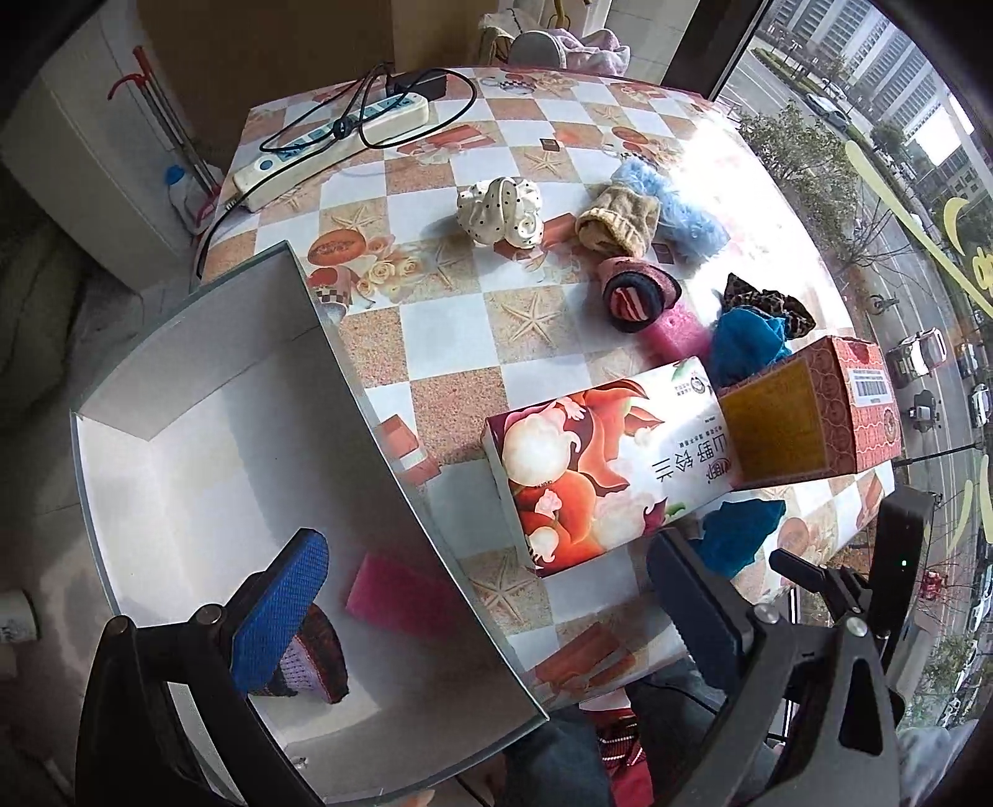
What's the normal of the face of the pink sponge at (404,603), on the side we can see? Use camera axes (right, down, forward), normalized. x=0.13, y=-0.29, z=-0.95
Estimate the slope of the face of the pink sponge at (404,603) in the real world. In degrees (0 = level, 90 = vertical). 2°
